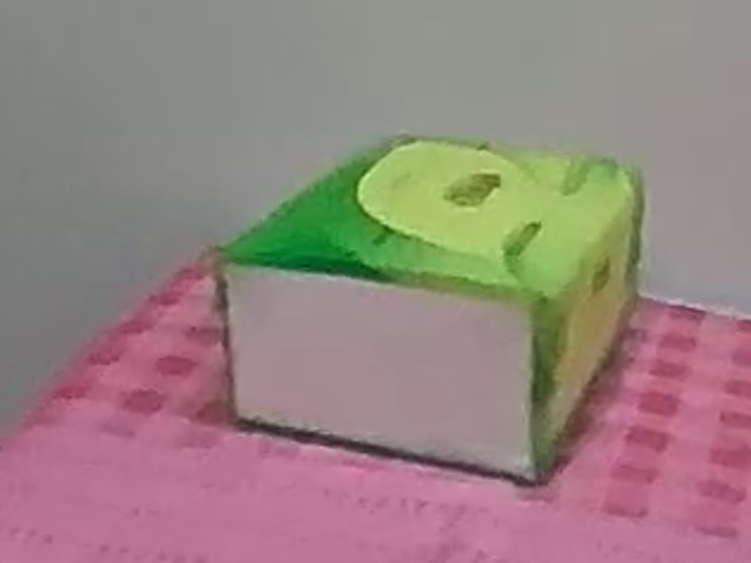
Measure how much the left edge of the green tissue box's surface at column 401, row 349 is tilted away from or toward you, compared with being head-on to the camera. Away from me by 19 degrees
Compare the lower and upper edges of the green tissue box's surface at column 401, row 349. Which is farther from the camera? The lower edge
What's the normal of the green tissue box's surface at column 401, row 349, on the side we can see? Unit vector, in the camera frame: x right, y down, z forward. (-0.32, 0.31, -0.90)
